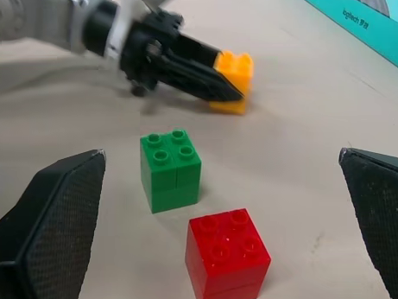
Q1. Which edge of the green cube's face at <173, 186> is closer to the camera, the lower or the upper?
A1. the upper edge

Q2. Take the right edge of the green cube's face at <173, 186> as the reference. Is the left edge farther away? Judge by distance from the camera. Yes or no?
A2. no

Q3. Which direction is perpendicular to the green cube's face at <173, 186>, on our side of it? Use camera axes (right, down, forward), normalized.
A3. [0.33, 0.64, -0.69]

